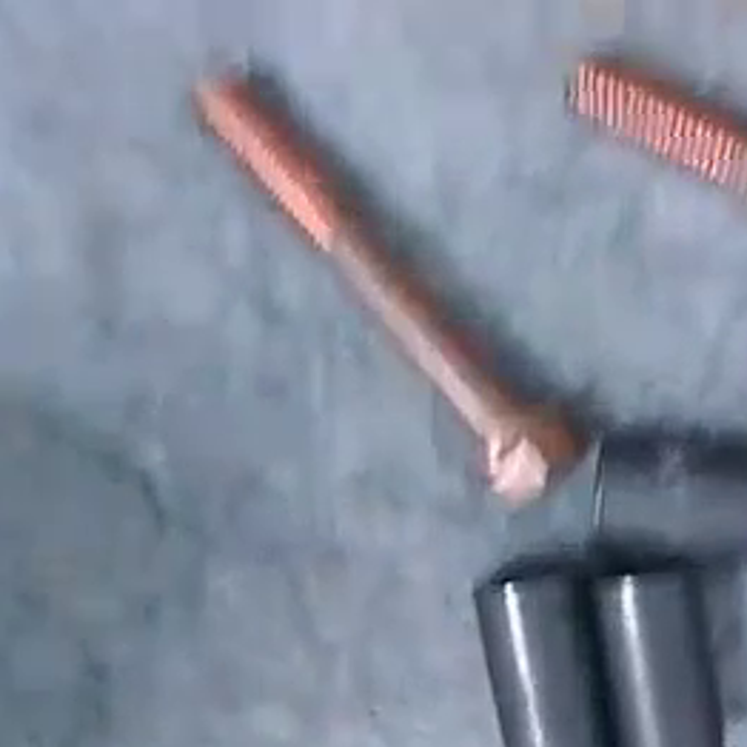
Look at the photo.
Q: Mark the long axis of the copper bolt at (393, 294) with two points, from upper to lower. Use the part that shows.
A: (207, 78) and (554, 481)
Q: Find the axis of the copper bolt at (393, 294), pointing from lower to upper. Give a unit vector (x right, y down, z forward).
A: [-0.63, -0.74, 0.21]
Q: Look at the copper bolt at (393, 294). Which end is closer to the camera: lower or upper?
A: the lower end
